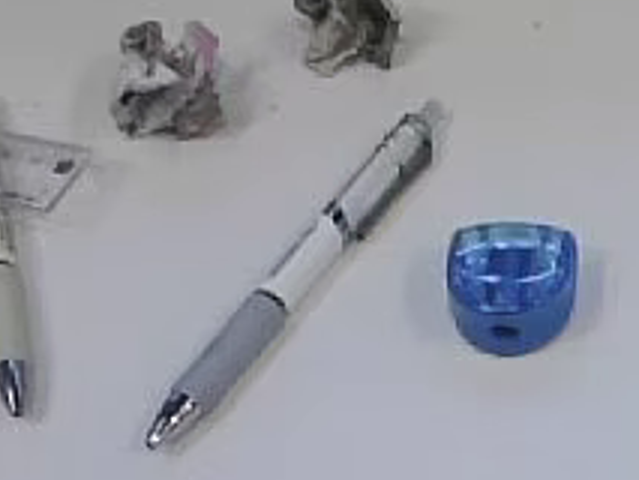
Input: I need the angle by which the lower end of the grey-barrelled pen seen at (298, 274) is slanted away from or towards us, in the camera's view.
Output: 30 degrees towards
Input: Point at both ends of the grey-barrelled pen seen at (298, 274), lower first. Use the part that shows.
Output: (151, 448) and (438, 107)
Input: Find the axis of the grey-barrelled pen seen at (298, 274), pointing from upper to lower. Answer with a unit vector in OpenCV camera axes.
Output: x=-0.54, y=0.66, z=-0.51
